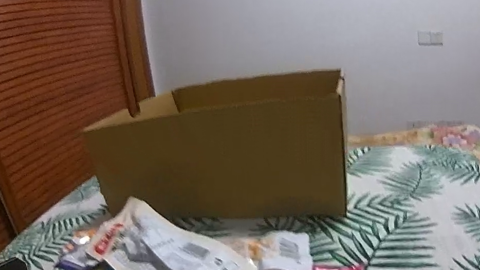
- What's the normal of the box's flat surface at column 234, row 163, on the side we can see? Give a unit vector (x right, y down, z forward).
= x=-0.31, y=0.35, z=-0.88
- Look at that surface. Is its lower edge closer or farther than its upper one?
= Farther.
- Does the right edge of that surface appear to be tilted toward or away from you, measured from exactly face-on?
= Toward.
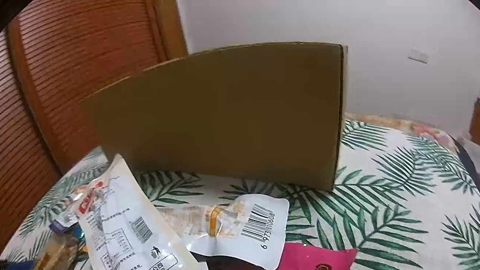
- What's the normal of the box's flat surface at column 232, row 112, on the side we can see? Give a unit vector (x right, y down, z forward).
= x=-0.41, y=0.46, z=-0.79
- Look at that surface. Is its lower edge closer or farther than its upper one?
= Farther.
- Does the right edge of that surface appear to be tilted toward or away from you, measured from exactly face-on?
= Toward.
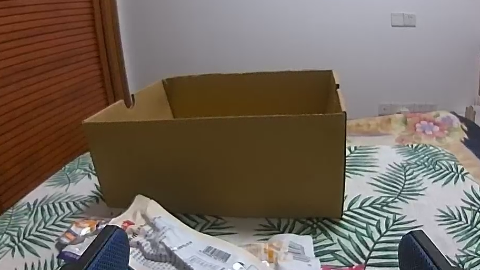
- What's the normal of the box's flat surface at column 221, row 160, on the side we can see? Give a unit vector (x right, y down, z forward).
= x=-0.22, y=0.41, z=-0.88
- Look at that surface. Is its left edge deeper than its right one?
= Yes.
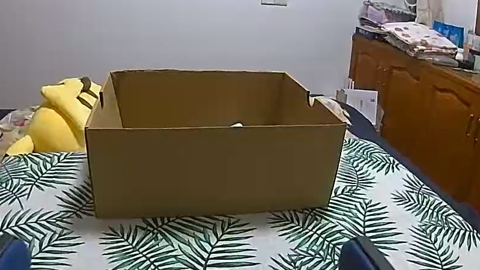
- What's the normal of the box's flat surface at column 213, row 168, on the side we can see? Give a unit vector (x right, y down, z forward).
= x=0.22, y=0.46, z=-0.86
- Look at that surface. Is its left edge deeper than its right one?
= No.
